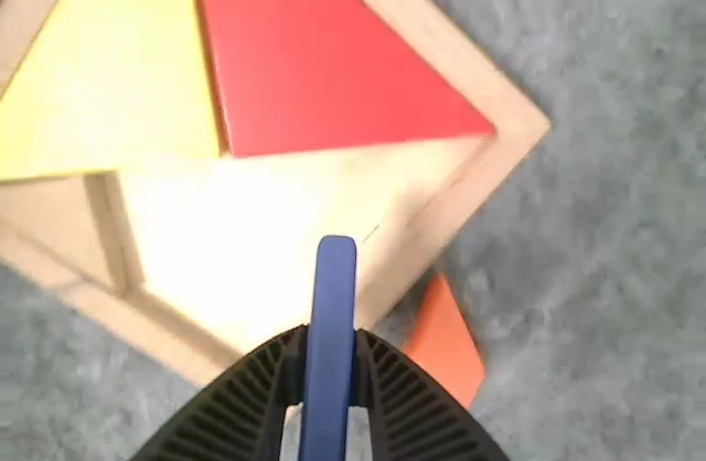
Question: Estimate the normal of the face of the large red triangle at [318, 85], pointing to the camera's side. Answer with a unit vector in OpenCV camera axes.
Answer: x=0.02, y=0.23, z=-0.97

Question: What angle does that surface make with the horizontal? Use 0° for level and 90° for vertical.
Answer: 2°

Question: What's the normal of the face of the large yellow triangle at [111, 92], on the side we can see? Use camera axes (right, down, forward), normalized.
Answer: x=0.02, y=0.21, z=-0.98

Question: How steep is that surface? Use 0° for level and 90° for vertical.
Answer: 3°

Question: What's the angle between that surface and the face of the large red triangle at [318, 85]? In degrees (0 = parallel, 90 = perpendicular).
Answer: 1°

